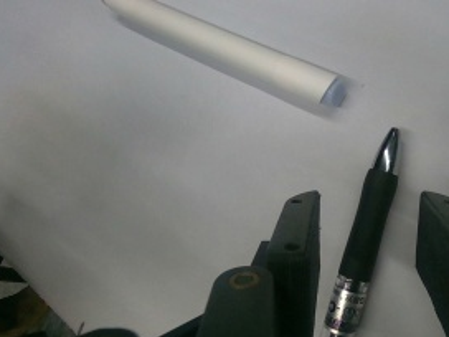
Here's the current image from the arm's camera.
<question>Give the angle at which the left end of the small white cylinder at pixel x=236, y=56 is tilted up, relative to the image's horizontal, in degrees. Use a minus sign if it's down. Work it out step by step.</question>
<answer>Ends: left x=104, y=4; right x=343, y=99
Result: 22</answer>
